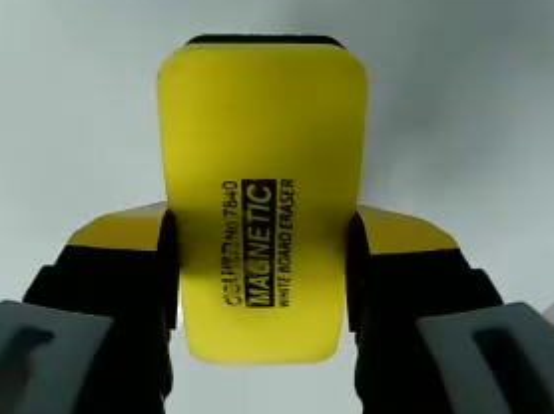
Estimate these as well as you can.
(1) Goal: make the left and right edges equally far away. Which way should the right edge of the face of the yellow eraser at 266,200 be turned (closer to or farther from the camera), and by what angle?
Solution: turn it 2 deg closer to the camera
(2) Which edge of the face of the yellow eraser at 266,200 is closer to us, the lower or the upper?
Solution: upper
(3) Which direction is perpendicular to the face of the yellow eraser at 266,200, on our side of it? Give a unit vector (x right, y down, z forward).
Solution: x=0.06, y=0.48, z=-0.88
